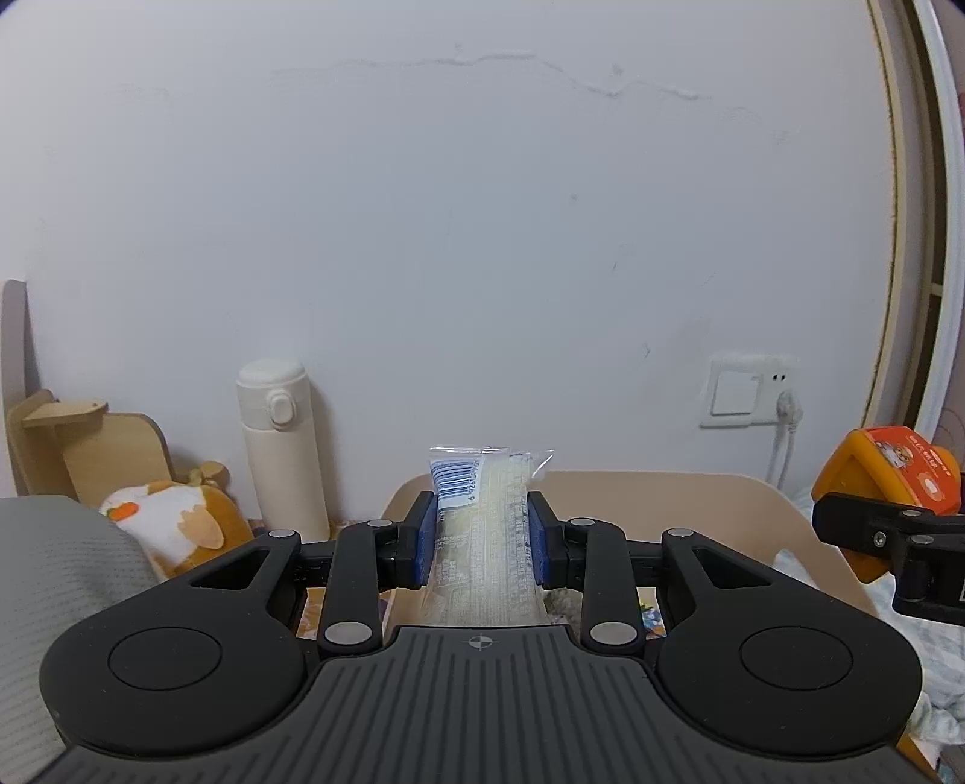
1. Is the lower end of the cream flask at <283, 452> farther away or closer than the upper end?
Farther away
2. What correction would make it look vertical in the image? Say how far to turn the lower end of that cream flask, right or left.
Turn it left by 10 deg
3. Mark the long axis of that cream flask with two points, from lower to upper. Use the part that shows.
<303, 545> and <269, 358>
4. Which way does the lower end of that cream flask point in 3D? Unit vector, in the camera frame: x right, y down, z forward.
(-0.04, 0.93, 0.37)
